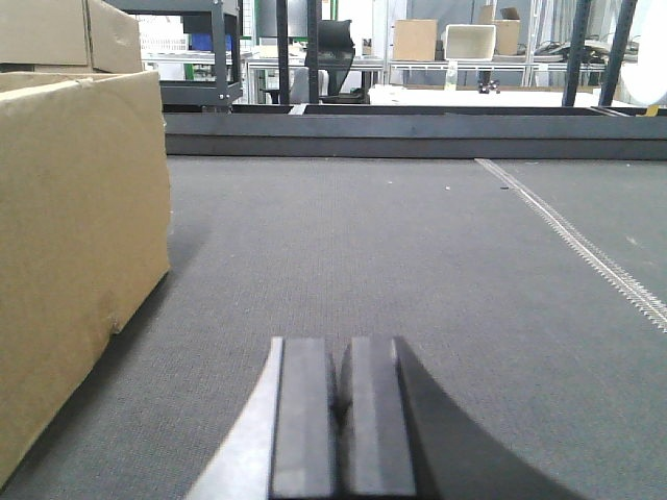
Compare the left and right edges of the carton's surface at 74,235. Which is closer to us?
Left
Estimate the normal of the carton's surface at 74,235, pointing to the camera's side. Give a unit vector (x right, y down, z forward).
(1.00, 0.06, 0.00)
